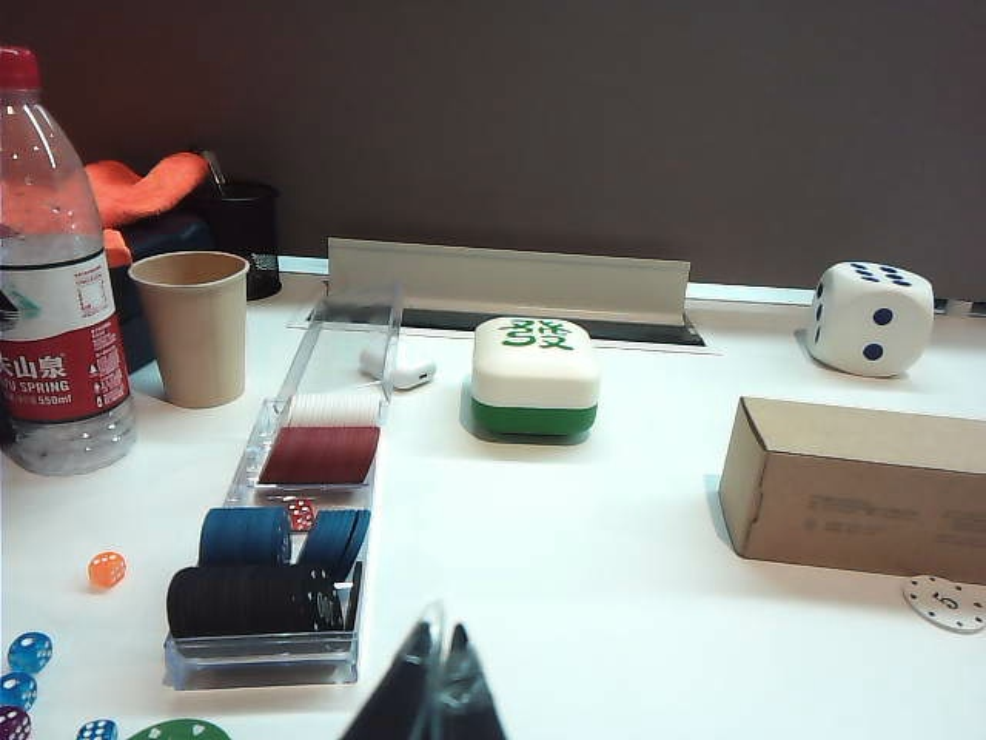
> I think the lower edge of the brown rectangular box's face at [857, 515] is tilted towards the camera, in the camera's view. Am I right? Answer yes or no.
No.
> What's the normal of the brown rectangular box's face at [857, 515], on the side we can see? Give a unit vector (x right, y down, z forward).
x=-0.10, y=0.37, z=-0.92
